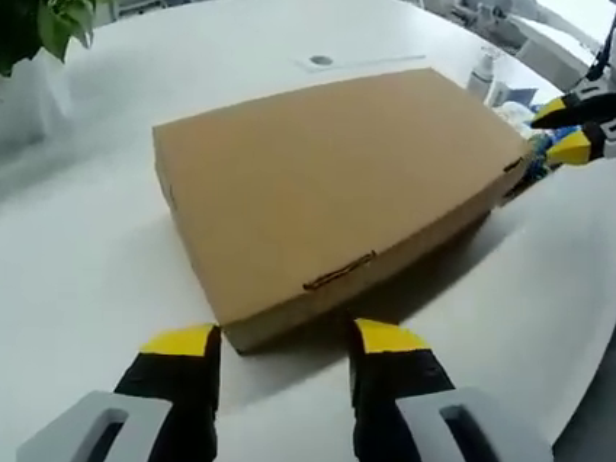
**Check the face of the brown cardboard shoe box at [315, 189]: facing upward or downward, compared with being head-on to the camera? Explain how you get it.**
Normal (right, down, forward): [0.08, -0.56, -0.82]
Result: up

